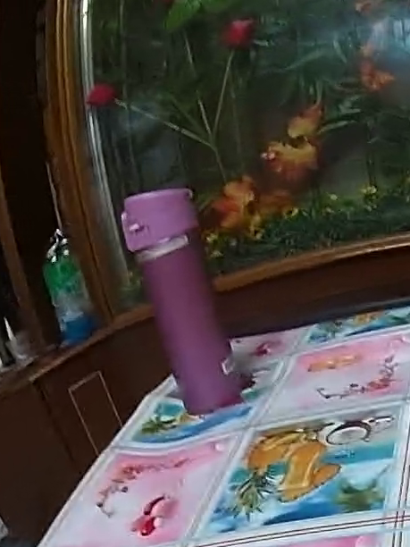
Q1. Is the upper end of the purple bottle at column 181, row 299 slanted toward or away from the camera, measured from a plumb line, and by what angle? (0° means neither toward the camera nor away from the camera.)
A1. toward the camera by 1°

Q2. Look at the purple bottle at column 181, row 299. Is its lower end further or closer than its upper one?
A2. further

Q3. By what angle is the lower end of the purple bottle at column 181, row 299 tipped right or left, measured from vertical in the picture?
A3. right by 17°

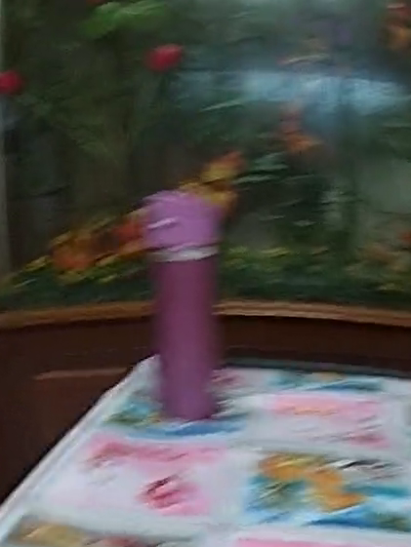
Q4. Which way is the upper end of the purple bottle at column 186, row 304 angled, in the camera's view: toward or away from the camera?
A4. toward the camera

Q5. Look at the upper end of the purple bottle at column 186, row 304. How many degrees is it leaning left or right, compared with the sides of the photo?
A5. left by 2°

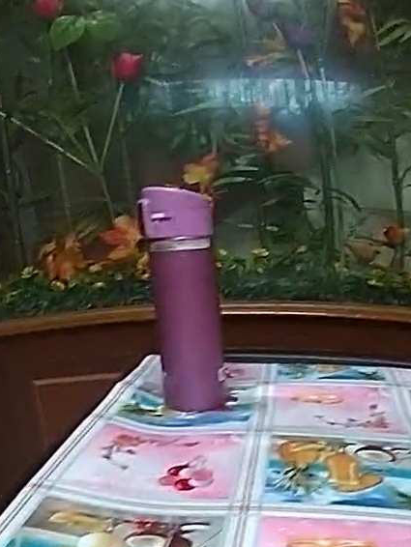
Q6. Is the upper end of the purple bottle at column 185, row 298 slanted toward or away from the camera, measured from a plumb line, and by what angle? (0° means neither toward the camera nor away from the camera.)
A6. toward the camera by 3°

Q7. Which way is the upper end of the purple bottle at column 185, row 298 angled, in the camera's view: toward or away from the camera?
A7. toward the camera

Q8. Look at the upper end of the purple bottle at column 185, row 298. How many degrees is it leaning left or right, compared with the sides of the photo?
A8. left by 7°

